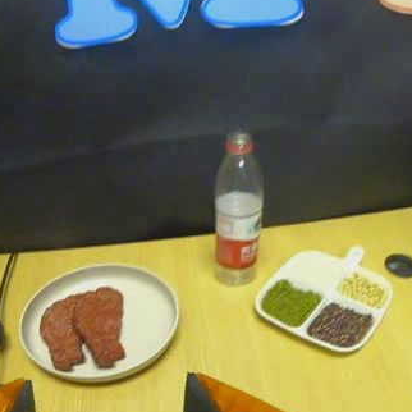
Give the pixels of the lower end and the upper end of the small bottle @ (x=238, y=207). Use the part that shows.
(x=233, y=284) and (x=238, y=129)
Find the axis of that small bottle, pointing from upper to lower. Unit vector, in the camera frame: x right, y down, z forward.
(0.00, 0.94, 0.35)
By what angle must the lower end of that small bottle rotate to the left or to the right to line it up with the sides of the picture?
turn it 2 deg to the right
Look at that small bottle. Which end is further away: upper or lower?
the lower end
